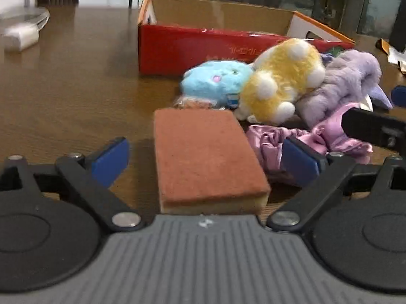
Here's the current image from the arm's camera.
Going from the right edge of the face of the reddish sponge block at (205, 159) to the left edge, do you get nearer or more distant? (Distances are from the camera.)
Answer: Nearer
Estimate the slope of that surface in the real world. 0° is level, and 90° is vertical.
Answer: 2 degrees
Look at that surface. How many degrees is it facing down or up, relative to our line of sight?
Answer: 49 degrees up
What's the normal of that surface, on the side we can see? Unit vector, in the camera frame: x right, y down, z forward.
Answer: [0.09, -0.77, -0.64]
